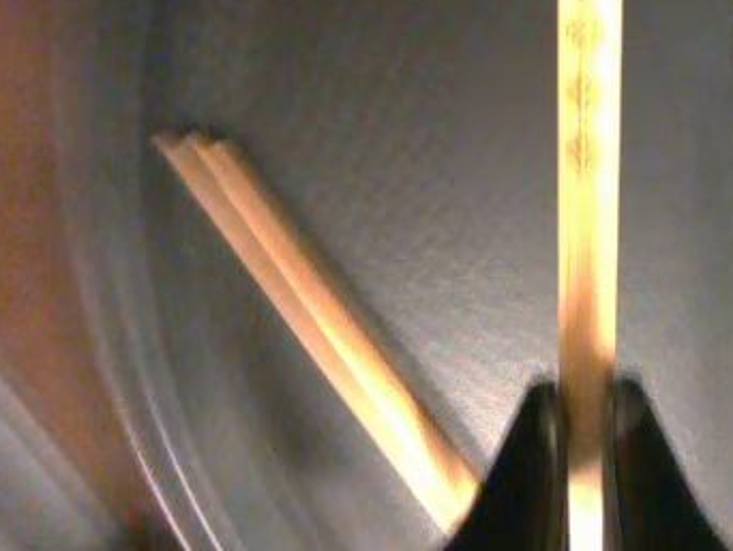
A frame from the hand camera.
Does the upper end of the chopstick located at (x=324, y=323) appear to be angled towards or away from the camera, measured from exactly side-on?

towards

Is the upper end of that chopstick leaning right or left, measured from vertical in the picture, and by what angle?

35 degrees left

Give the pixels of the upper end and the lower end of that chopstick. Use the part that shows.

(x=182, y=122) and (x=464, y=520)

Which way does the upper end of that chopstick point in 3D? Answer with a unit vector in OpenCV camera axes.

[-0.55, -0.82, -0.13]

